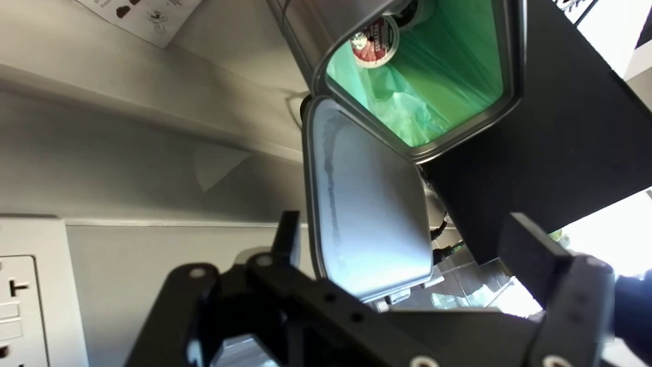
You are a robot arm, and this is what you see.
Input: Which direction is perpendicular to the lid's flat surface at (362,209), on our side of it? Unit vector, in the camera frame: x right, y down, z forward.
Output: [0.87, -0.18, -0.45]
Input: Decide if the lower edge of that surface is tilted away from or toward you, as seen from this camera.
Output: toward
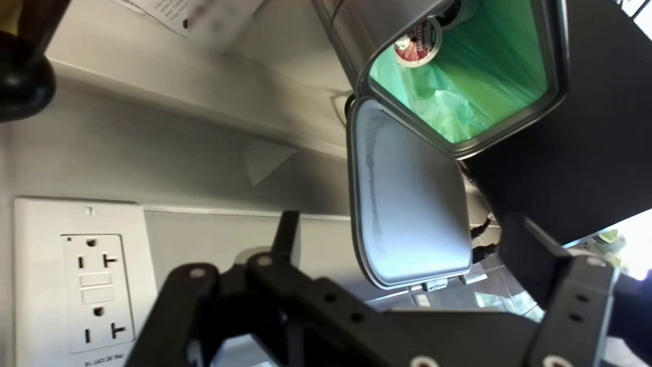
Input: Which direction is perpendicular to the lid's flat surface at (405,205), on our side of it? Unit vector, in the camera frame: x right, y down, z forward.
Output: [0.82, -0.16, -0.55]
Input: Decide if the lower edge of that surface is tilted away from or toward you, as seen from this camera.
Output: toward
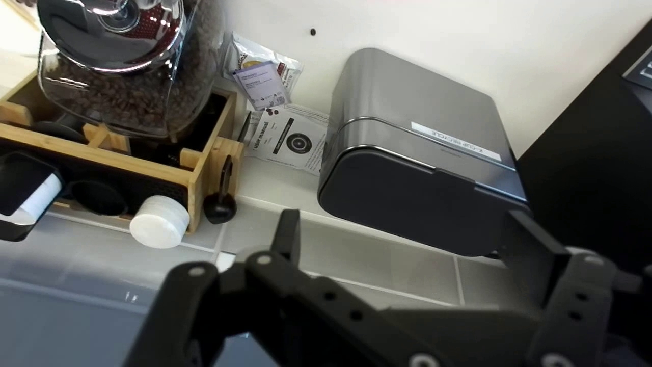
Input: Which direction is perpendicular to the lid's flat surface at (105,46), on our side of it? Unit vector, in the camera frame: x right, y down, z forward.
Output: [0.18, -0.07, -0.98]
